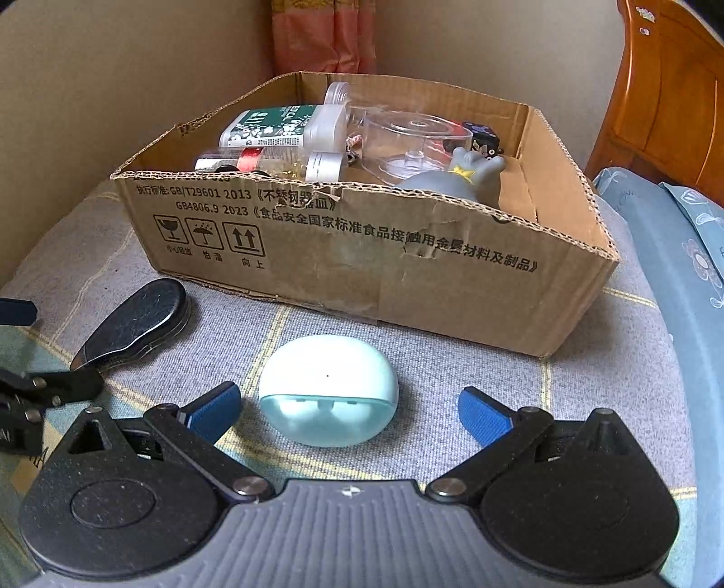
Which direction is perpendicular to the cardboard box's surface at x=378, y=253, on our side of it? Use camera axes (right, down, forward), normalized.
[-0.25, 0.72, -0.65]
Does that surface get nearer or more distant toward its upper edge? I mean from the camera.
Nearer
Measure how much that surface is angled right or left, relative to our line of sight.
Left by 16 degrees
